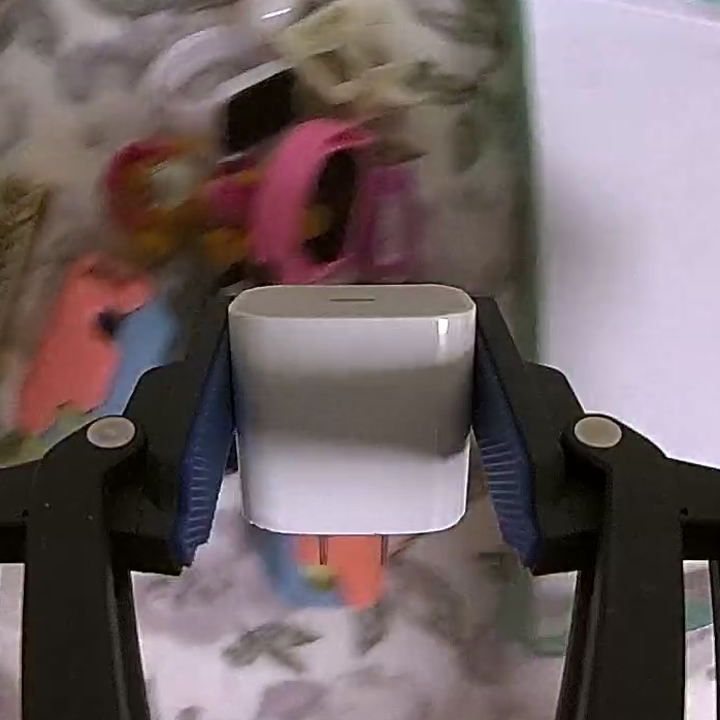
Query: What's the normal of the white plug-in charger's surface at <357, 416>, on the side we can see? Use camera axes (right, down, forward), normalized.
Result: (0.02, 0.36, -0.93)
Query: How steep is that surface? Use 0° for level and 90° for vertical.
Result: 25°
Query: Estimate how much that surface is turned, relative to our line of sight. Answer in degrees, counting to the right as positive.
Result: 1
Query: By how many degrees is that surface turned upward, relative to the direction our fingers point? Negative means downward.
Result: 13
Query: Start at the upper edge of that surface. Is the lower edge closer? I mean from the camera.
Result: No
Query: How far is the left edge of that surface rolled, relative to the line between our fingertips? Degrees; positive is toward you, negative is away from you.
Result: -1
